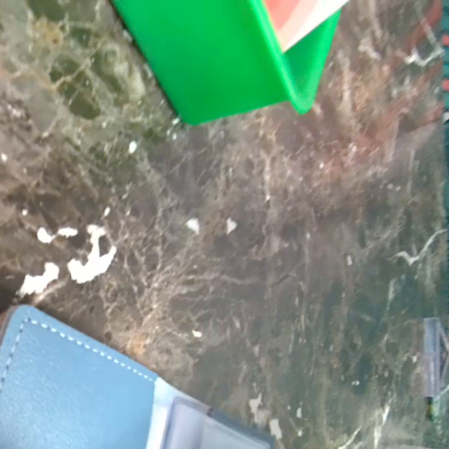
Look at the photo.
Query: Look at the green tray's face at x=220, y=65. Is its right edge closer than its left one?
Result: yes
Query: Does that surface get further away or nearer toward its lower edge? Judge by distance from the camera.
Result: further away
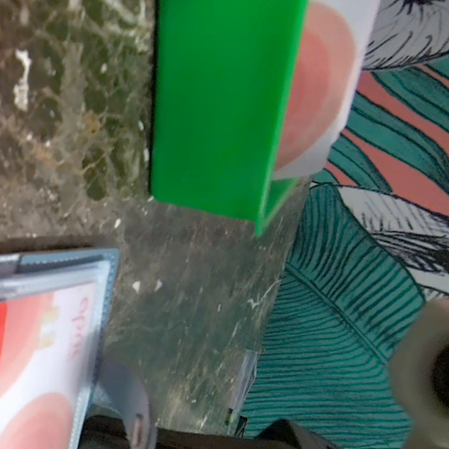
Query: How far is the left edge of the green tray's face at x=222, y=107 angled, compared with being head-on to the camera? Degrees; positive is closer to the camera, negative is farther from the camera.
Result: -28
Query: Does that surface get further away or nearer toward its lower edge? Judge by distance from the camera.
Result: further away
